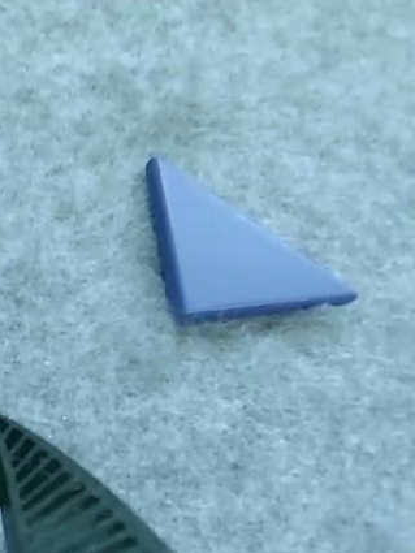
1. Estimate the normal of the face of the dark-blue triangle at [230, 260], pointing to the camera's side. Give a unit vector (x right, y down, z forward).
x=0.32, y=-0.34, z=-0.89
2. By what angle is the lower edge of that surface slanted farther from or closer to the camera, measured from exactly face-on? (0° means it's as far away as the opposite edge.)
23 degrees closer
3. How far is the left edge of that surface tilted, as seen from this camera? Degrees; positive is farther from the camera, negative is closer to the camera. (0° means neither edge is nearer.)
-22
